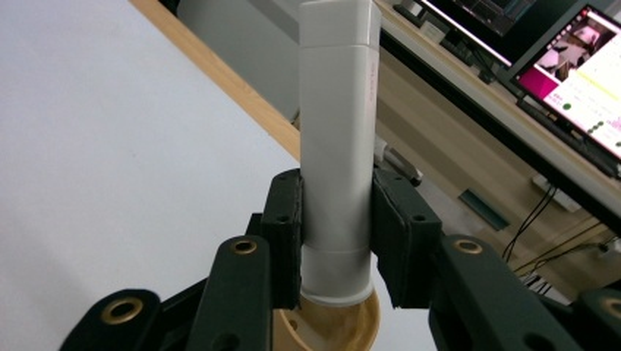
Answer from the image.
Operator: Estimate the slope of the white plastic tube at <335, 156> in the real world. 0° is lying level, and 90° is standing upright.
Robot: 51°
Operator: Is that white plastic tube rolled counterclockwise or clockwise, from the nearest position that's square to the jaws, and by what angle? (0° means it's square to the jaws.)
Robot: 1° counterclockwise
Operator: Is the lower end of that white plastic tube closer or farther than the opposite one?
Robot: Farther
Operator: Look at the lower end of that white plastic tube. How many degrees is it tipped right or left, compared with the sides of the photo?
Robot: 0°
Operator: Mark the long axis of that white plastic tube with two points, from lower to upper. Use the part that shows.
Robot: <335, 305> and <336, 0>
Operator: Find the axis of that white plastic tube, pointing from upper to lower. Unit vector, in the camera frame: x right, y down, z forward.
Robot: (0.01, 0.97, 0.25)
